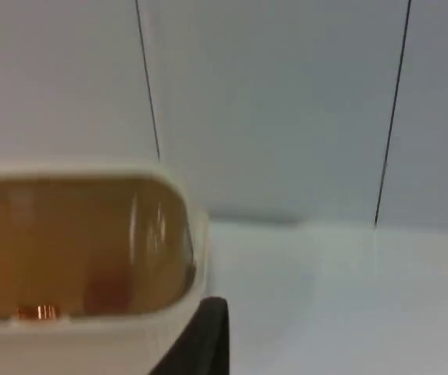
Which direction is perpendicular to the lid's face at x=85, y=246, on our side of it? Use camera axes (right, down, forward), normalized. x=0.02, y=-0.19, z=-0.98
